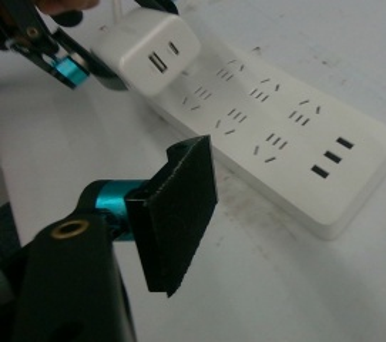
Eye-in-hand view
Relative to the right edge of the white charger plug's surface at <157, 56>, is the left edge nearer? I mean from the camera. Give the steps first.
Normal (right, down, forward): (0.41, 0.33, -0.85)
Result: yes

